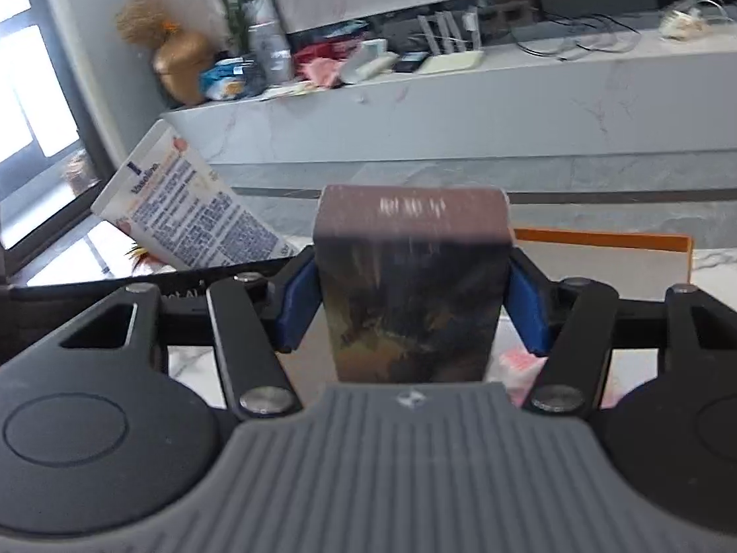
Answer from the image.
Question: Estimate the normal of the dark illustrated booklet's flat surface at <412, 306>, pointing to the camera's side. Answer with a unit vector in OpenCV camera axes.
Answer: [-0.14, 0.62, -0.77]

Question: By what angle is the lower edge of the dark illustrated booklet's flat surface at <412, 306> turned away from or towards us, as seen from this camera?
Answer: 42 degrees away

